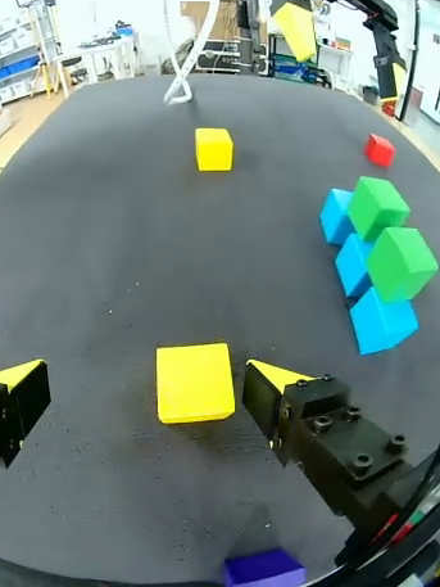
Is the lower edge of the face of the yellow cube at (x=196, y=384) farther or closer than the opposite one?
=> Closer
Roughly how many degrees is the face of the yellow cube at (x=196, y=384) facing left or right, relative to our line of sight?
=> 3° right
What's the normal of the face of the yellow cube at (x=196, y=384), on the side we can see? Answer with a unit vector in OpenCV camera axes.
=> x=0.10, y=-0.54, z=-0.84
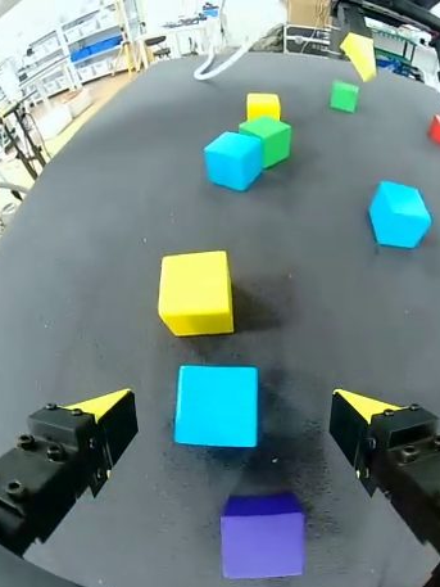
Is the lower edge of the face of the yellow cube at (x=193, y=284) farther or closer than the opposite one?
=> Closer
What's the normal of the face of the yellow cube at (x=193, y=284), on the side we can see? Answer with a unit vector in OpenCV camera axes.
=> x=-0.11, y=-0.47, z=-0.88
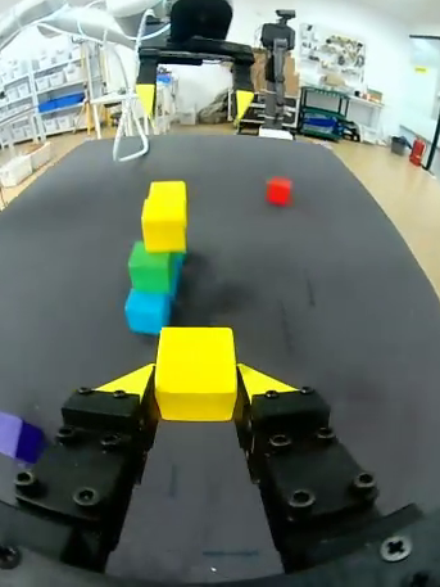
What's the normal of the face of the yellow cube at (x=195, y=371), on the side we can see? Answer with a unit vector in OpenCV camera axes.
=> x=0.11, y=-0.79, z=-0.60
